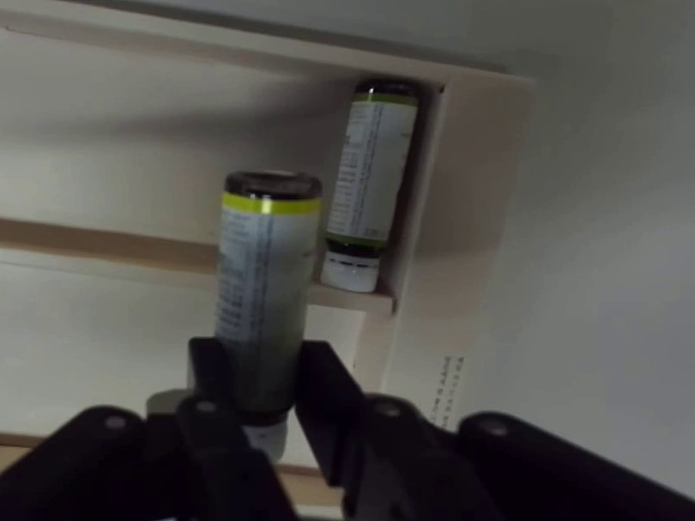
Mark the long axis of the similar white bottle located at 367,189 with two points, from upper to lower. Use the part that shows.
392,80 and 344,290
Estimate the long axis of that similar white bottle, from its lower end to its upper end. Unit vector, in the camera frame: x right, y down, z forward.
x=0.20, y=-0.97, z=-0.10
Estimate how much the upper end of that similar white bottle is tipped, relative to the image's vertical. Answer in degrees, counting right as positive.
13
